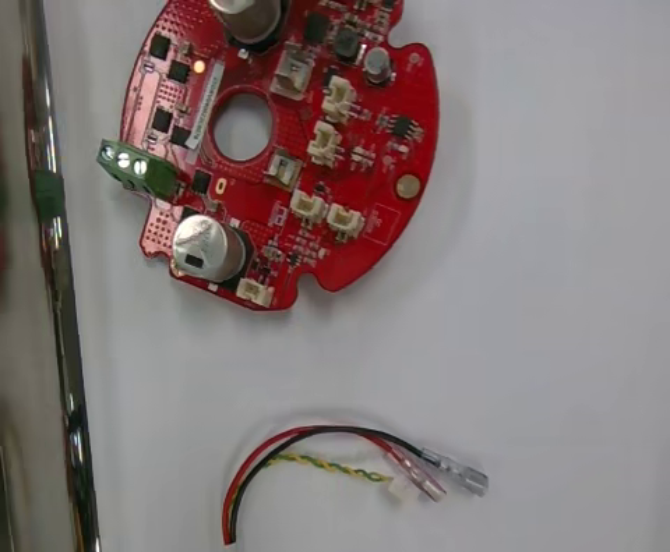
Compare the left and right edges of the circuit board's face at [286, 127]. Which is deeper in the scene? Left
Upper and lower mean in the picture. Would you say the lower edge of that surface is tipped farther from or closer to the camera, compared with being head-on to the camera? Closer
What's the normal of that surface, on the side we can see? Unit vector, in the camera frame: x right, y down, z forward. [-0.19, -0.11, -0.97]
